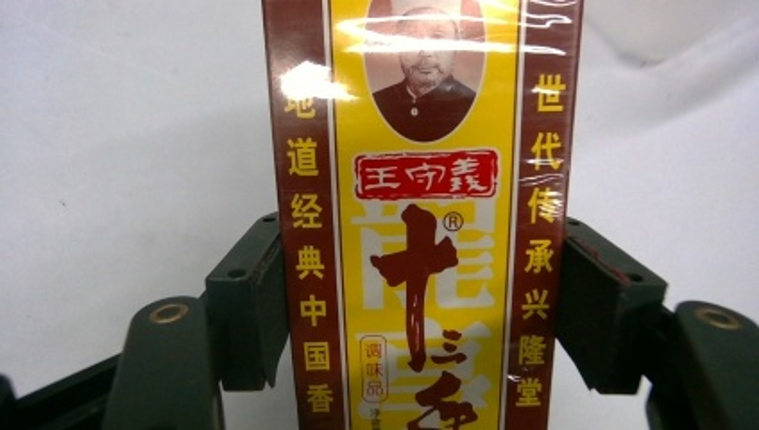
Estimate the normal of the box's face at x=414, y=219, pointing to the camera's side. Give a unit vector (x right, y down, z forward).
x=0.01, y=0.22, z=-0.98

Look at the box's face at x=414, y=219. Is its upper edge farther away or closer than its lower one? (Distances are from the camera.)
Closer

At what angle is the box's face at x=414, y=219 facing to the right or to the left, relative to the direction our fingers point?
0 degrees

